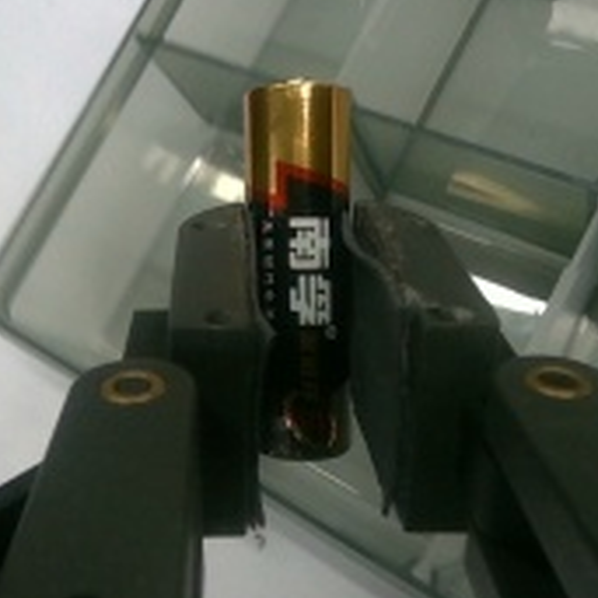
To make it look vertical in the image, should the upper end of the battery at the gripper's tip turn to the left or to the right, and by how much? Turn it 3 degrees to the right.
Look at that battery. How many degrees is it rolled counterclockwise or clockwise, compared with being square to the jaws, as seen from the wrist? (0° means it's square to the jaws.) 4 degrees counterclockwise.
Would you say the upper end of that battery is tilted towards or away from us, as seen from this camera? Towards us.
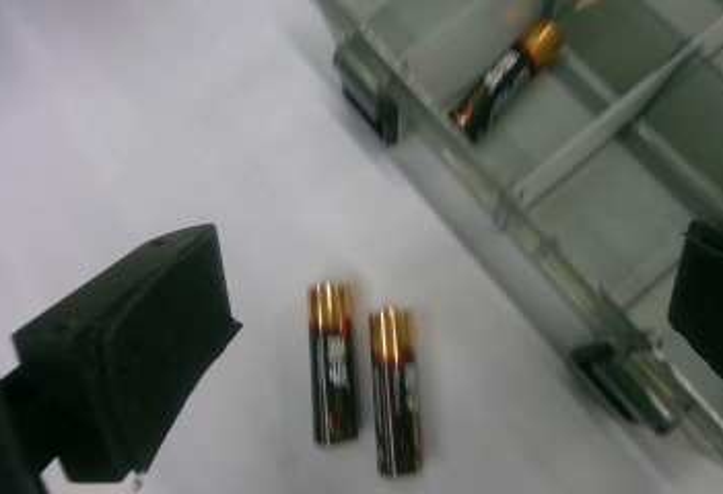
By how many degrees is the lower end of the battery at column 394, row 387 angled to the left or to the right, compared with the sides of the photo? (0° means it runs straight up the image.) 4 degrees to the right.
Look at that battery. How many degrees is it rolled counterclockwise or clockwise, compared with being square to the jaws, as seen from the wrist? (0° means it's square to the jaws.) 6 degrees counterclockwise.
